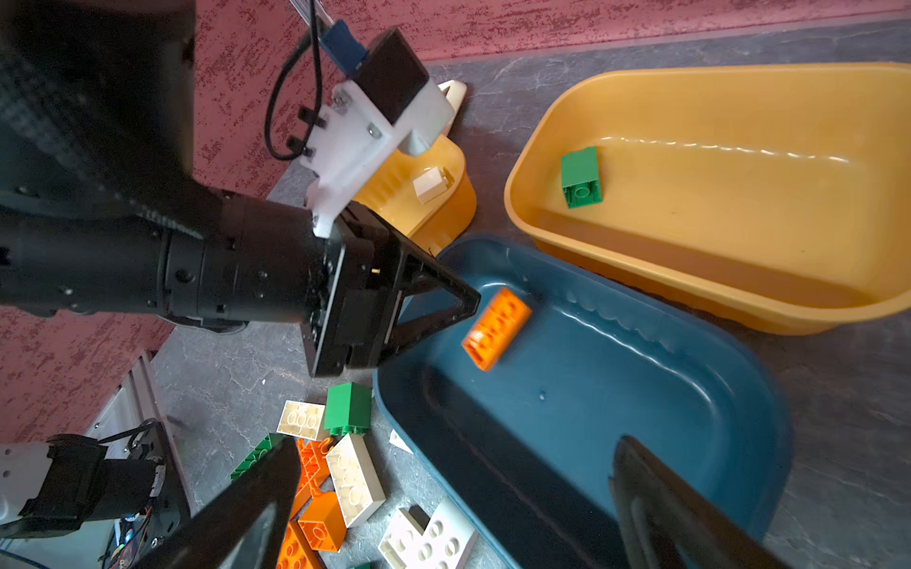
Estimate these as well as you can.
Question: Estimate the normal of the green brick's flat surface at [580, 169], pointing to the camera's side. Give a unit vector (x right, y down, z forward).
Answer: (-0.44, -0.44, -0.78)

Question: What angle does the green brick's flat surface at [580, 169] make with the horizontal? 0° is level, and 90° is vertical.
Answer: 1 degree

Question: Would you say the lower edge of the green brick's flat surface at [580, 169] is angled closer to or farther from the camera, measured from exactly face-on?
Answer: closer to the camera

